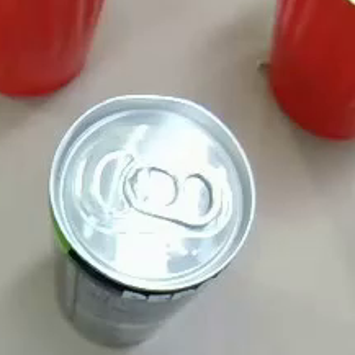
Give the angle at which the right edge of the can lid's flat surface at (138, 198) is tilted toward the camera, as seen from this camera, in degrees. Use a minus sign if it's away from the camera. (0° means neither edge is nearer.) -7
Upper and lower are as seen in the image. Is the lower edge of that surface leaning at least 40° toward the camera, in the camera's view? no
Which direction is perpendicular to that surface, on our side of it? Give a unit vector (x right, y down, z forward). [0.19, -0.30, -0.94]
